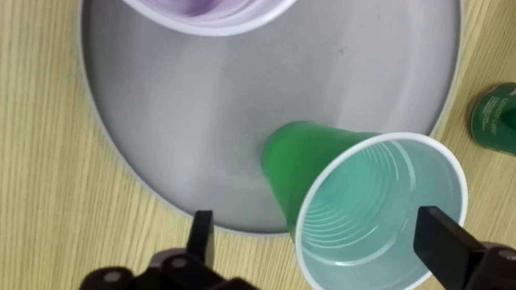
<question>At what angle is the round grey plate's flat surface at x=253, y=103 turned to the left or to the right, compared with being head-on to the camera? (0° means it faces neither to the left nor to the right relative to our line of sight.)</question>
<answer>To the right by 14°.</answer>
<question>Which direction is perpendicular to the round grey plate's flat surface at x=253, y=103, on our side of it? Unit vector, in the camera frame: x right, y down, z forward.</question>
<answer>(0.26, 0.21, -0.94)</answer>
